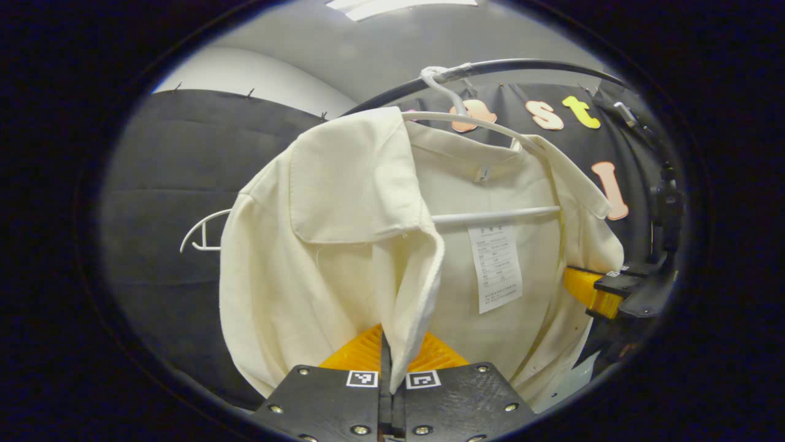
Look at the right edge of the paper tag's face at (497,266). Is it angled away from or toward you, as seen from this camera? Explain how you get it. Normal (right, down, forward): x=0.15, y=-0.15, z=-0.98
Result: Away from me
